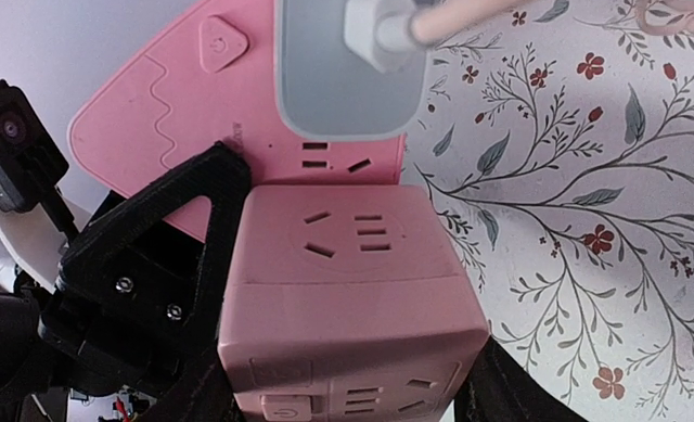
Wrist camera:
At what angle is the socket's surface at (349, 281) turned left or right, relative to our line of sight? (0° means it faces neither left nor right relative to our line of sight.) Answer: 6° right
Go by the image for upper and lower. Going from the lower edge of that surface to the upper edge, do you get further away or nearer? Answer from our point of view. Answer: further away
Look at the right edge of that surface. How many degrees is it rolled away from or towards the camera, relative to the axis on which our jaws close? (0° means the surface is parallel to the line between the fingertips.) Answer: 6° away from the camera
